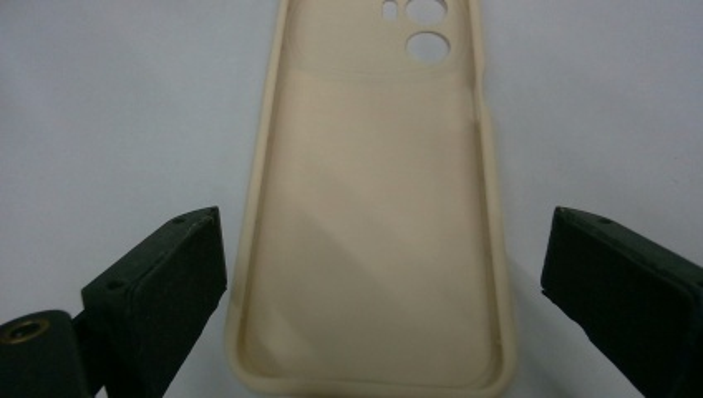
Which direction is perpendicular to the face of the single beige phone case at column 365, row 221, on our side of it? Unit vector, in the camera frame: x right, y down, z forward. [-0.02, -0.36, -0.93]
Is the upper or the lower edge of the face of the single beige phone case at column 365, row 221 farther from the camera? The upper edge
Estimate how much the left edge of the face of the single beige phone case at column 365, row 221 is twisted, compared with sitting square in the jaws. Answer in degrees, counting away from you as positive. 2
